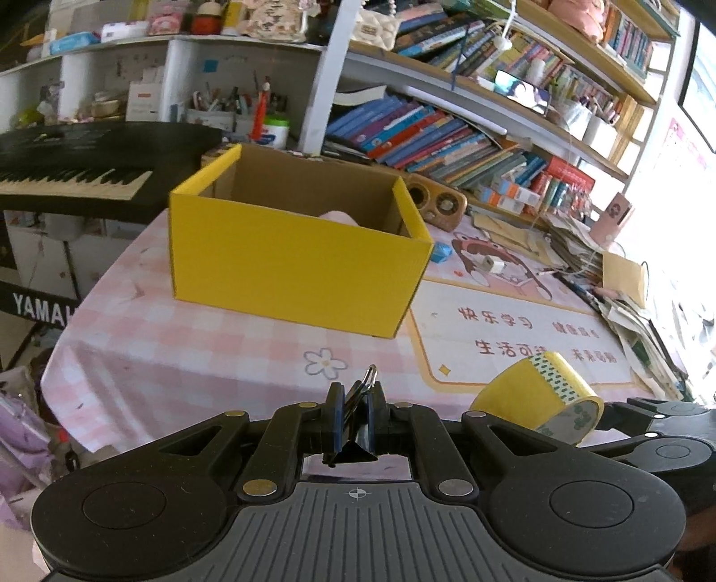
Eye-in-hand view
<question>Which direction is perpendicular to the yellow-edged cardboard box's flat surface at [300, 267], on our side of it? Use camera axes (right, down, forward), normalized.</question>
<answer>(0.03, 0.60, -0.80)</answer>
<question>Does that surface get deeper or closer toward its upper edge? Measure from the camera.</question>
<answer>Closer.</answer>
